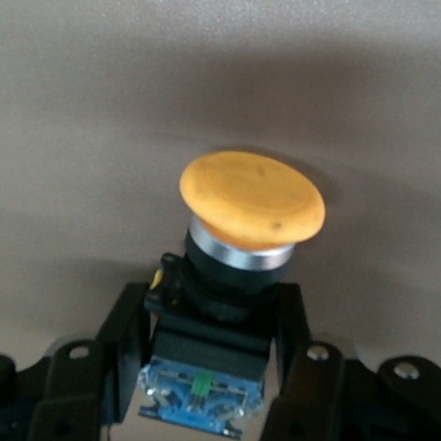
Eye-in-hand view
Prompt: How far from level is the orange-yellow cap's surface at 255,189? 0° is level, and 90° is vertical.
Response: 72 degrees

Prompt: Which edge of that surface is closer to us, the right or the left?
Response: the left edge

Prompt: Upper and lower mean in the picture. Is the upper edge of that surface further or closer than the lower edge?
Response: further

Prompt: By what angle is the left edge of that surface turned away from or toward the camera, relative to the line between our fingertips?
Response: toward the camera by 10 degrees

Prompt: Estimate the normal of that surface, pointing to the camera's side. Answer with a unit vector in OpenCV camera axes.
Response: [0.13, -0.75, -0.65]

